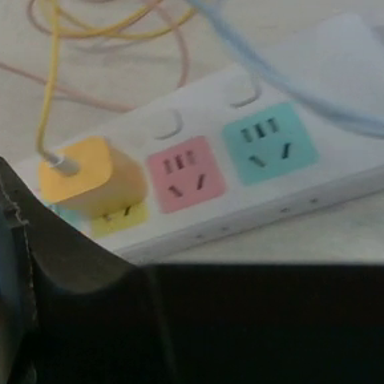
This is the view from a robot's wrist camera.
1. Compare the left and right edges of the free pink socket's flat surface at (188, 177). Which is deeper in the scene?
The left edge
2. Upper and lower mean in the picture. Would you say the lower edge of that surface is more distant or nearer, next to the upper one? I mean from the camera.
Nearer
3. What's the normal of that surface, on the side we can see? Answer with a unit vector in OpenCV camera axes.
(-0.34, -0.21, -0.92)
